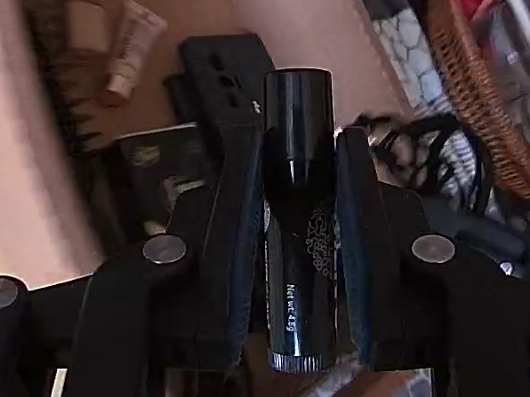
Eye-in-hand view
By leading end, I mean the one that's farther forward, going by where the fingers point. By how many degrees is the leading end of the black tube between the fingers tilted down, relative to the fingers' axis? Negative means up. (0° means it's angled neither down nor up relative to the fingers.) -54
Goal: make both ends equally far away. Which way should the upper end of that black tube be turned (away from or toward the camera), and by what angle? turn it away from the camera by 2 degrees
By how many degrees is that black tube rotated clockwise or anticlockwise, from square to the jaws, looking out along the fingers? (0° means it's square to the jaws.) anticlockwise by 1 degree
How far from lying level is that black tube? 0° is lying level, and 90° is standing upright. 13 degrees
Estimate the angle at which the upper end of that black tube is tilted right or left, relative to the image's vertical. left by 1 degree
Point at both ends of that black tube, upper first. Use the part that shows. 298,67 and 302,372
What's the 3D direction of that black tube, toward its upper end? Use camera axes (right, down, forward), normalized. [0.00, -1.00, 0.01]
